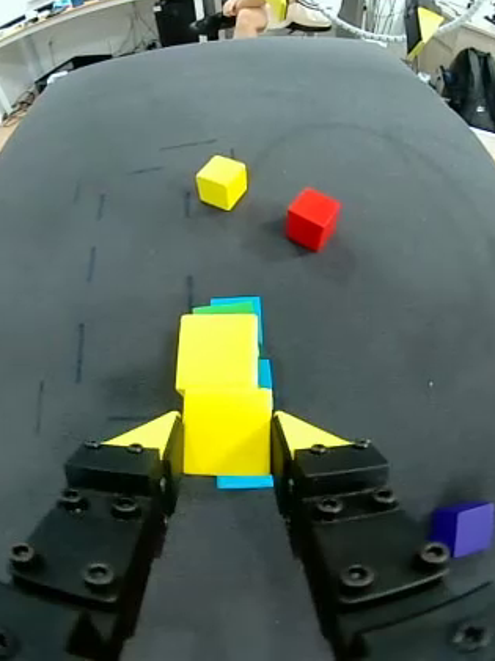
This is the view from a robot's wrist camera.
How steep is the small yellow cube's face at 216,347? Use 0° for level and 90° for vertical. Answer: 1°.
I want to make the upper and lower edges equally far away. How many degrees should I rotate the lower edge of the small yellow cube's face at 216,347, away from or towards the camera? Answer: Turn it away from the camera by 20°.
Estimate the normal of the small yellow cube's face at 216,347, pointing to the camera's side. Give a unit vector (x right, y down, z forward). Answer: [0.00, -0.38, -0.92]
